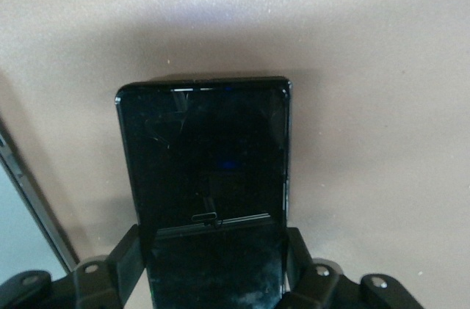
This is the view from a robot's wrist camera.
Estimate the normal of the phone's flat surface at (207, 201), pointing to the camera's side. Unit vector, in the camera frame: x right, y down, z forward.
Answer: (0.04, 0.39, -0.92)
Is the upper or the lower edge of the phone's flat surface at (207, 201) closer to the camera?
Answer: upper
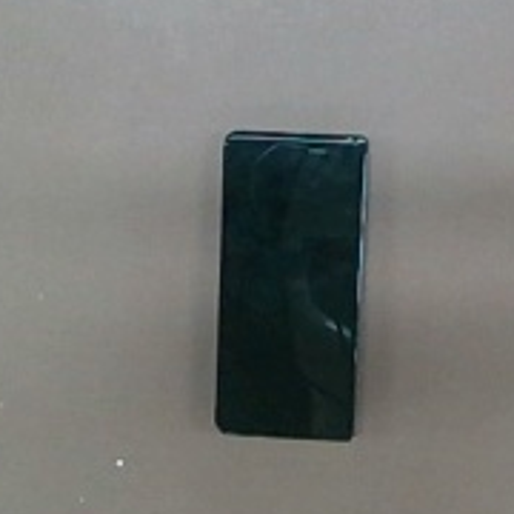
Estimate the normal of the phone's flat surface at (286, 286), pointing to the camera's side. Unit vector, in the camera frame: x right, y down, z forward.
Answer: (-0.11, 0.22, -0.97)
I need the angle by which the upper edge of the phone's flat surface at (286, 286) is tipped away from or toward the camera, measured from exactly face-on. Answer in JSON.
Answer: {"direction": "toward", "degrees": 14}
